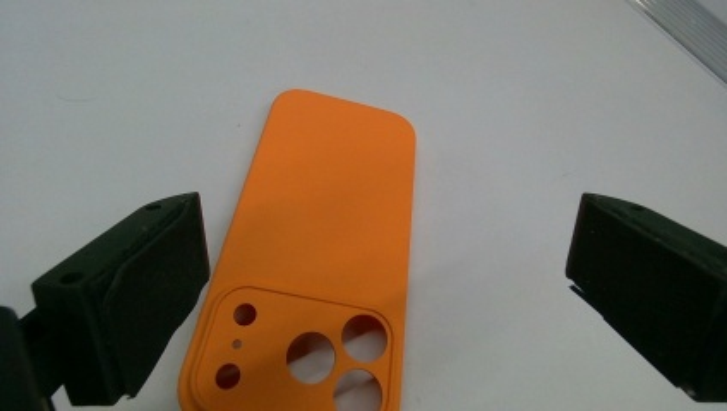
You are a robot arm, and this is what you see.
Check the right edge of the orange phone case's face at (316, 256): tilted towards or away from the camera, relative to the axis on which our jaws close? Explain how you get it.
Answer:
Normal (right, down, forward): x=0.23, y=-0.49, z=-0.84
Line between the fingertips: x=1.00, y=0.00, z=0.00
Result: Away
